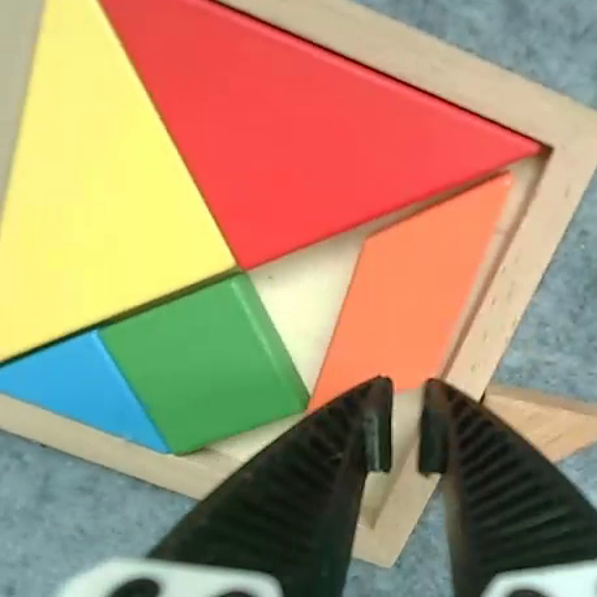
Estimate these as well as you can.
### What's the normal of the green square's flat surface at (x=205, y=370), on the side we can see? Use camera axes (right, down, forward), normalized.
[-0.26, 0.30, -0.92]

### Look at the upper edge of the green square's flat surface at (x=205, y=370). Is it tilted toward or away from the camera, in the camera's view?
Toward the camera.

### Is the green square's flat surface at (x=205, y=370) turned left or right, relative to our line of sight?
Left.

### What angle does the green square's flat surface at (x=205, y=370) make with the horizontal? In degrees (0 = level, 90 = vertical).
1 degree.

